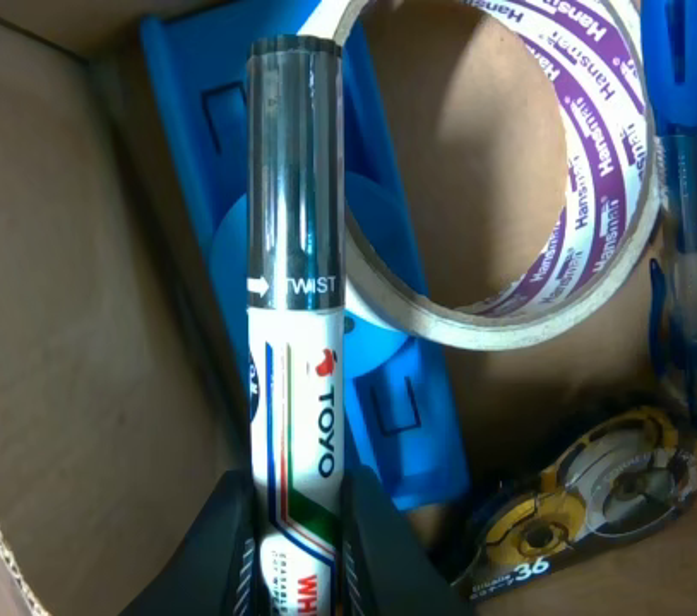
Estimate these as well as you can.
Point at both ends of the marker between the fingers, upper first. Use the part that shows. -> (295, 36) and (299, 613)
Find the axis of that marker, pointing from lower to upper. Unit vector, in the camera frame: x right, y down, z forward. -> (0.00, -1.00, -0.08)
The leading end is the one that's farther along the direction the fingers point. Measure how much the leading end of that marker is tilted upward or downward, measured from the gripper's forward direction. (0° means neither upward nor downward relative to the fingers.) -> up by 70 deg
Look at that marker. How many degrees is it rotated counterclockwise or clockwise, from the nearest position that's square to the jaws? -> CCW by 1 deg
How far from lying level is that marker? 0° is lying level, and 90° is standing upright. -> 8 deg
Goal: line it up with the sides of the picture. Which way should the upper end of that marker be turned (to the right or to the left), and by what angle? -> 0 deg
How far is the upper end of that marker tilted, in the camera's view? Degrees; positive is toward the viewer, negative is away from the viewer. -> 7
